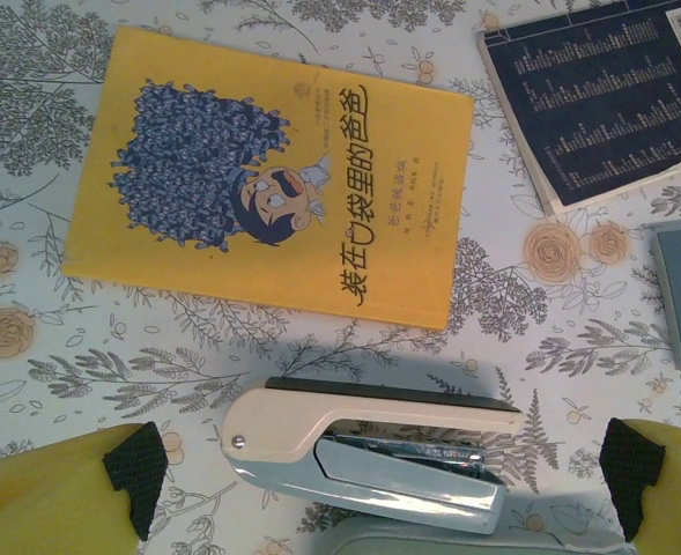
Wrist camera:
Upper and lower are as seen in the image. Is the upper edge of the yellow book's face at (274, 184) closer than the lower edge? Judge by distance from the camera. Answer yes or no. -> No
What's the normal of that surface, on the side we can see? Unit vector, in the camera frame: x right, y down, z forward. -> x=0.07, y=-0.11, z=-0.99
